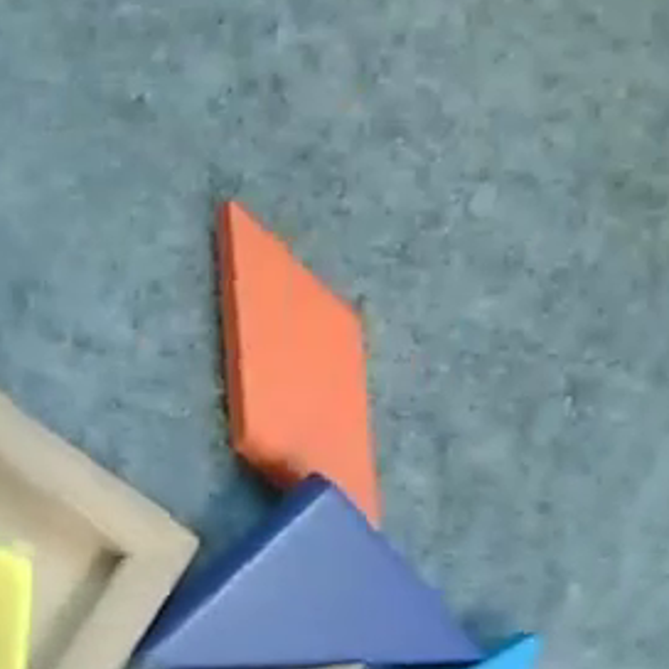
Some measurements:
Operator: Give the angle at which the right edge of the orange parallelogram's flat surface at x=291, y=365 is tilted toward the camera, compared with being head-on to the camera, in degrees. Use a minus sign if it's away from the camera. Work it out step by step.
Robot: Normal (right, down, forward): x=0.40, y=-0.36, z=-0.84
Result: -23
